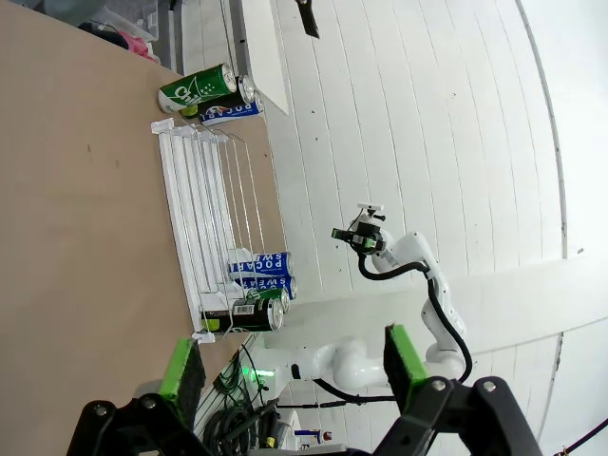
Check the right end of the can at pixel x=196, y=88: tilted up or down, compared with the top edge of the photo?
up
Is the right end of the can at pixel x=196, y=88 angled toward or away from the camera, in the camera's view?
toward the camera
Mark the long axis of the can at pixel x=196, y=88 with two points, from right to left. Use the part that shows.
x=234, y=76 and x=159, y=103
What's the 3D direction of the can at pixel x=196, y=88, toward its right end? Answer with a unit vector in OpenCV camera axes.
[0.96, -0.15, -0.25]
